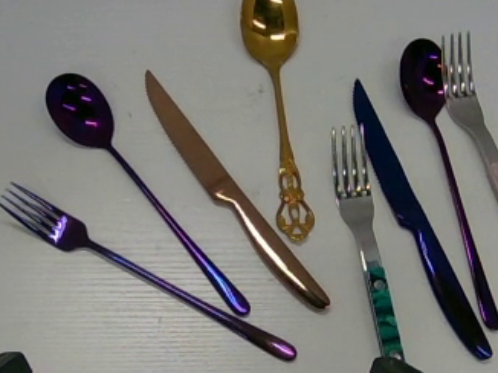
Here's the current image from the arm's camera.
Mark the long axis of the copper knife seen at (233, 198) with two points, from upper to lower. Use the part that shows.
(139, 79) and (321, 311)
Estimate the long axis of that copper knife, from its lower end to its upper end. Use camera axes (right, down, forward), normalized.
(-0.59, -0.72, 0.38)
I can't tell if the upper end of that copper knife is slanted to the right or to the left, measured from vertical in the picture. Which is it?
left
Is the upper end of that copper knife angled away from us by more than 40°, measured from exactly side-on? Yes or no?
no
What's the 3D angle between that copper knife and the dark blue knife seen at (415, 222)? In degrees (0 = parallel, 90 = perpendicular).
16°
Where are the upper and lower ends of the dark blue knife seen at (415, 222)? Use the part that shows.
(348, 84) and (481, 360)
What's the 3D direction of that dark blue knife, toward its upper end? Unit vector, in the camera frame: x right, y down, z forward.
(-0.34, -0.83, 0.44)
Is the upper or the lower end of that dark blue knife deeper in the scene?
upper
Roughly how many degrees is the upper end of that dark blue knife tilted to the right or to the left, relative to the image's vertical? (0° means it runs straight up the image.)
26° left
